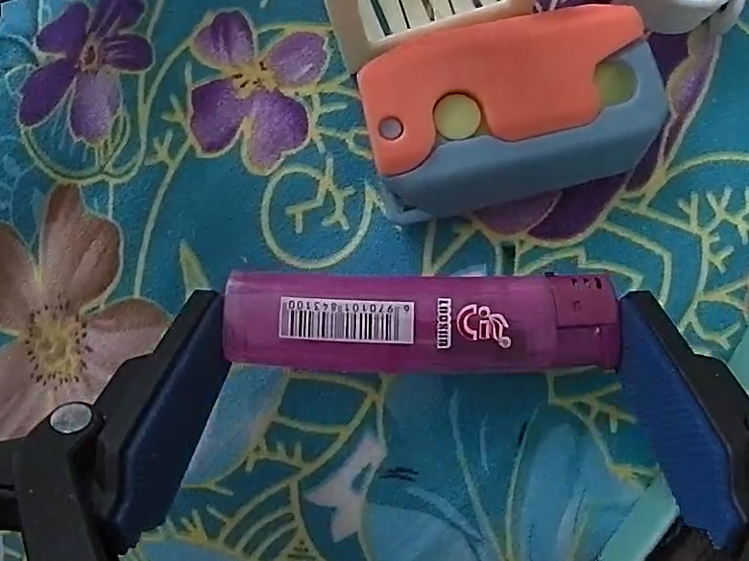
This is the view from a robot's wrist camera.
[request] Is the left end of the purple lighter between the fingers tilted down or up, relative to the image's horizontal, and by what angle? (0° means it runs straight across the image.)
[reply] Up by 1°.
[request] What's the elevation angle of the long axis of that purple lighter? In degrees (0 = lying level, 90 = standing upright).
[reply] 1°.
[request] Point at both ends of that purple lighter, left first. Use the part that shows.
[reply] (223, 316) and (619, 323)
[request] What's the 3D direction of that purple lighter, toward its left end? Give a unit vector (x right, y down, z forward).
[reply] x=-1.00, y=-0.03, z=0.07
